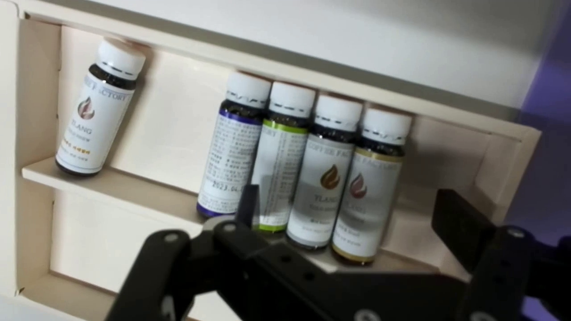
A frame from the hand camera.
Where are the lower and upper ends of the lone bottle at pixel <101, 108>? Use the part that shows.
<74, 174> and <128, 44>
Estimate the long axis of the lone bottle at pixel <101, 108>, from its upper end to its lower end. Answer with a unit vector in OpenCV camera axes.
[-0.48, 0.86, 0.19]
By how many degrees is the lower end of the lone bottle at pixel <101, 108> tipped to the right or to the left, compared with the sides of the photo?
23° to the left
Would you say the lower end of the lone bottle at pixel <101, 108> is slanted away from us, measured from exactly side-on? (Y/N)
Y
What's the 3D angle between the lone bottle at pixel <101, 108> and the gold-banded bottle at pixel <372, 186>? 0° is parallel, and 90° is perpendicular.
18°
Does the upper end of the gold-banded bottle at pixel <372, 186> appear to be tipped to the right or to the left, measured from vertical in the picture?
to the right
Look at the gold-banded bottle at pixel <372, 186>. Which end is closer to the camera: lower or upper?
the upper end
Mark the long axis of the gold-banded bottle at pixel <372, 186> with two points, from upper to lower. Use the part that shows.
<392, 111> and <352, 261>
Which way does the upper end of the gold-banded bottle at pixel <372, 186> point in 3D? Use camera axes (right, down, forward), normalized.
[0.18, -0.95, -0.26]
